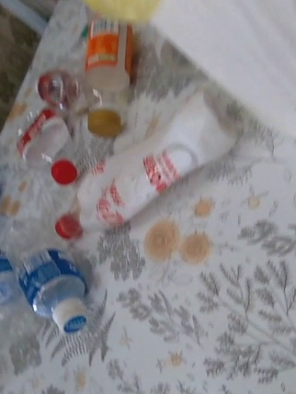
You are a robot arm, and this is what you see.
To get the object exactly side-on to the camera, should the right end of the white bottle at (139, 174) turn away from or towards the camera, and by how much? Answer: turn it away from the camera by 35 deg
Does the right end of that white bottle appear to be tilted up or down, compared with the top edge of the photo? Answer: up
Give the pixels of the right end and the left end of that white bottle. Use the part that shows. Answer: (225, 112) and (58, 233)
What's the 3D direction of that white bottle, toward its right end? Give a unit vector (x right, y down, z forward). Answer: [0.70, -0.46, -0.55]
